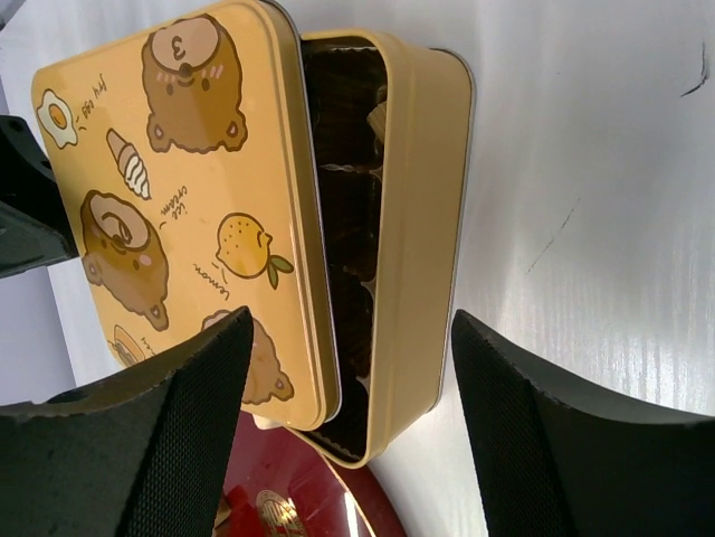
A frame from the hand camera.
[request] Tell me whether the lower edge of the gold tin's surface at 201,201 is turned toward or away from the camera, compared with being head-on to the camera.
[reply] Away from the camera
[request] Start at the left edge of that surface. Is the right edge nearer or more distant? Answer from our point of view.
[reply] Nearer
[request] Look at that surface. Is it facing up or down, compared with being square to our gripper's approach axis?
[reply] Up
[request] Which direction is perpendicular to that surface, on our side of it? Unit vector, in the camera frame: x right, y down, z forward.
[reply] [-0.58, 0.30, -0.76]
